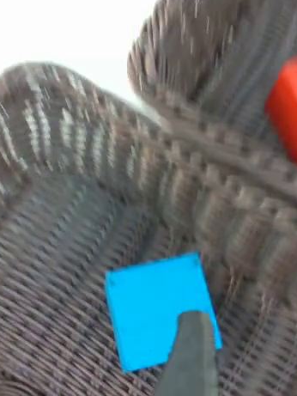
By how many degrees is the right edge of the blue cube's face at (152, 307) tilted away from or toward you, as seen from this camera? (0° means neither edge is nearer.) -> away from me by 7 degrees
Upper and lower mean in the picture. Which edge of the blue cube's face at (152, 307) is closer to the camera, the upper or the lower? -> the lower edge
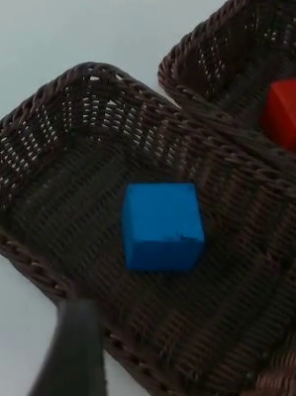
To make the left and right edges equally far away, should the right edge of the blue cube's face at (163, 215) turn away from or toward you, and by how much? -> turn it toward me by 11 degrees
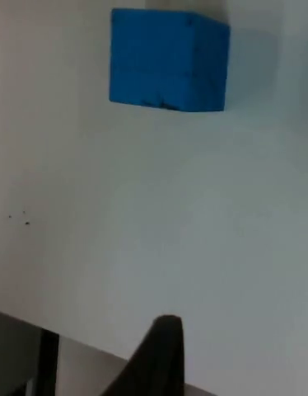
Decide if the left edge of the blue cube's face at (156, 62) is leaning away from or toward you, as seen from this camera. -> away from me
